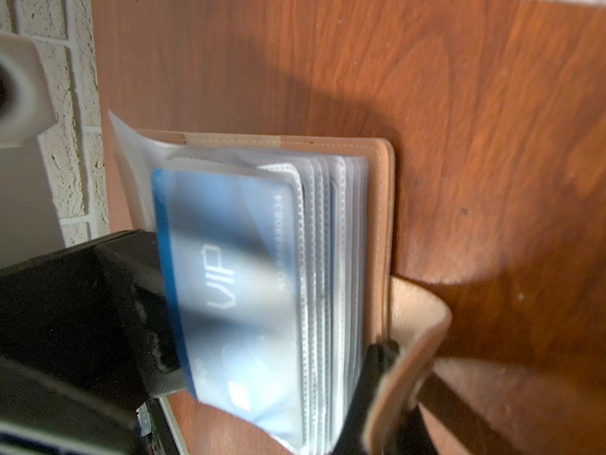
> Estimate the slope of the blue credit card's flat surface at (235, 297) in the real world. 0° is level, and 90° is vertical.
23°
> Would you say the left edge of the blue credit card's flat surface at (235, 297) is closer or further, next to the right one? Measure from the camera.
further
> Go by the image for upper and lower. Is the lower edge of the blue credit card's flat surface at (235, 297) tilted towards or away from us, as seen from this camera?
away
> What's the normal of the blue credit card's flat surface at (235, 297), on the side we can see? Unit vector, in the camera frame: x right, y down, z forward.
[-0.52, 0.32, -0.79]
